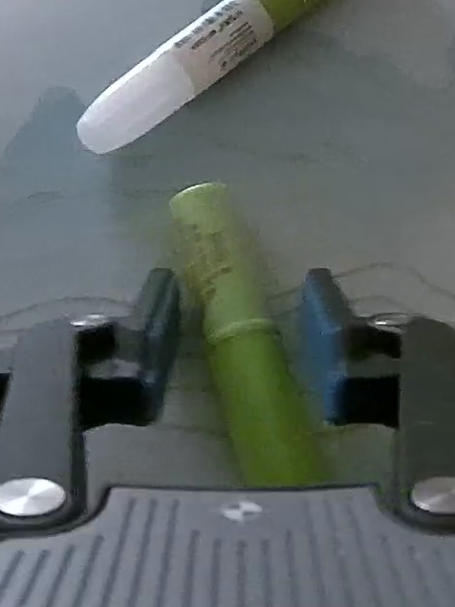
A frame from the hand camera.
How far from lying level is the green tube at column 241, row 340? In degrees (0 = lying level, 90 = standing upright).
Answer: 7 degrees
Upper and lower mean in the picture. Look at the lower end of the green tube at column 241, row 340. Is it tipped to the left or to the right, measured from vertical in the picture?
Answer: right
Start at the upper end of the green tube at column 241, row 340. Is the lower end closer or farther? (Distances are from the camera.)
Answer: closer
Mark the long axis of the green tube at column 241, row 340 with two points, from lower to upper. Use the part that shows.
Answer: column 286, row 494 and column 197, row 184
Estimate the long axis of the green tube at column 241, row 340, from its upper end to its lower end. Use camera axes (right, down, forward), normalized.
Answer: (0.23, 0.83, -0.50)
